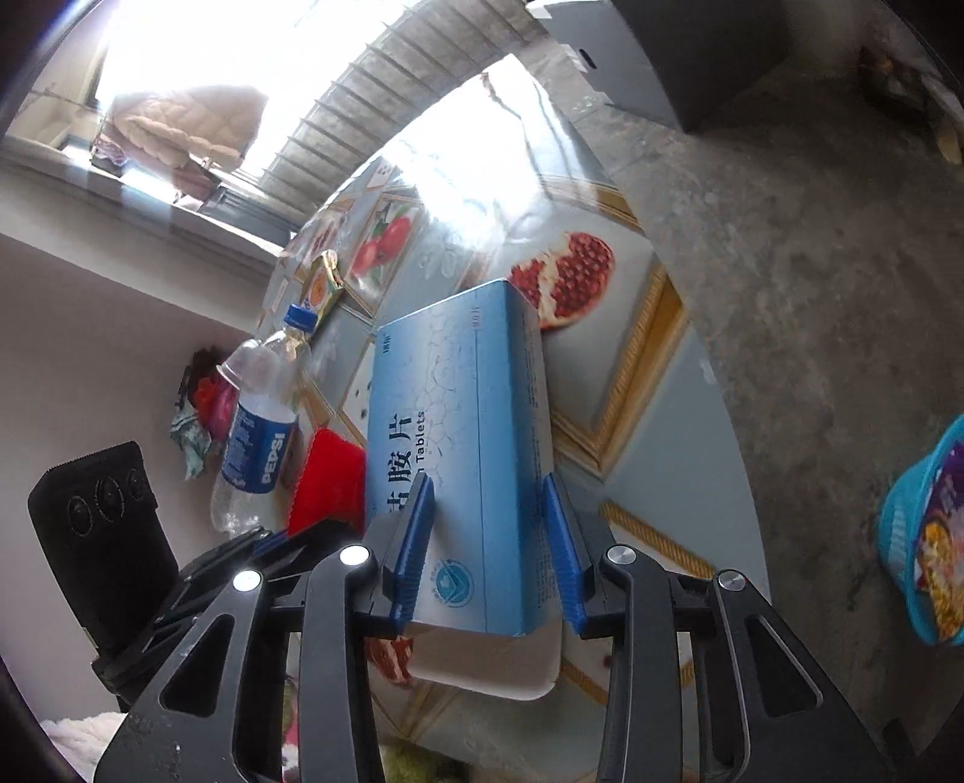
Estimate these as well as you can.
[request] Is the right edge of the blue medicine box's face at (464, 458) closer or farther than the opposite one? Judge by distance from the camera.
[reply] Closer
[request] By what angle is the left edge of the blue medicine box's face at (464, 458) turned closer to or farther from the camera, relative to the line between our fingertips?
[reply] 30° farther from the camera
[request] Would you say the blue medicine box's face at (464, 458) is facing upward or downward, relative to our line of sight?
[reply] Upward
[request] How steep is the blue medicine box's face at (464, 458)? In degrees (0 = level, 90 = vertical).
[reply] 8°
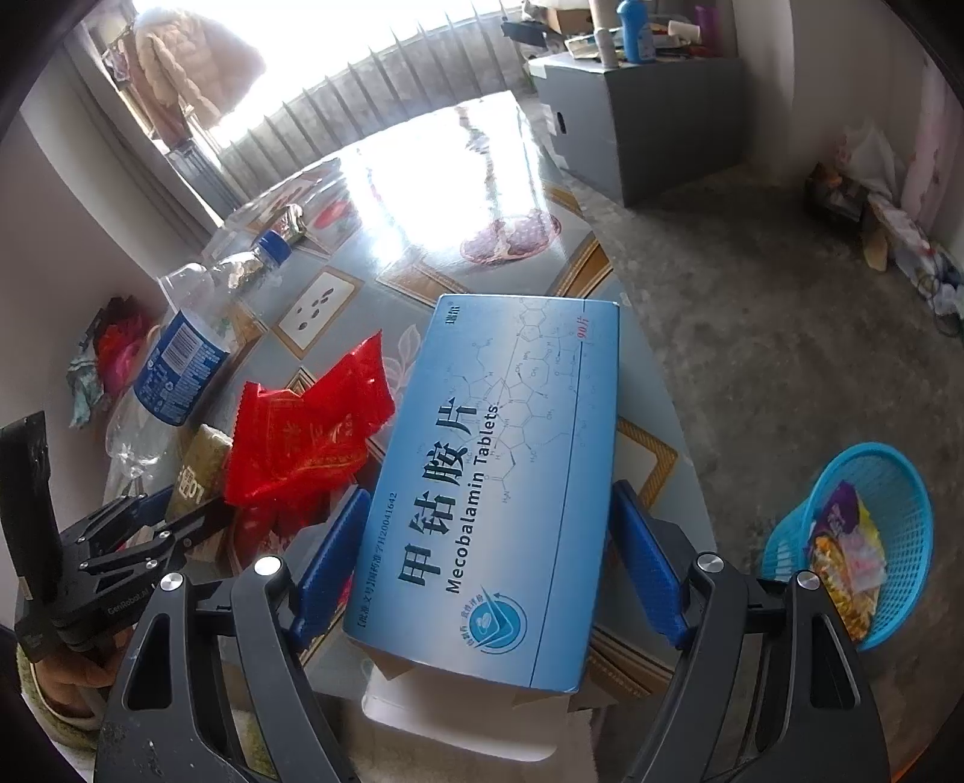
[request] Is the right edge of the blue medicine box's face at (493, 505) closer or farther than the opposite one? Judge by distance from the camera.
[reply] Closer
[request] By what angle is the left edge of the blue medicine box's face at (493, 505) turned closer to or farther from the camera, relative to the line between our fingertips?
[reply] 11° farther from the camera
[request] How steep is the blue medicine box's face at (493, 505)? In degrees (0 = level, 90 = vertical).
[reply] 8°
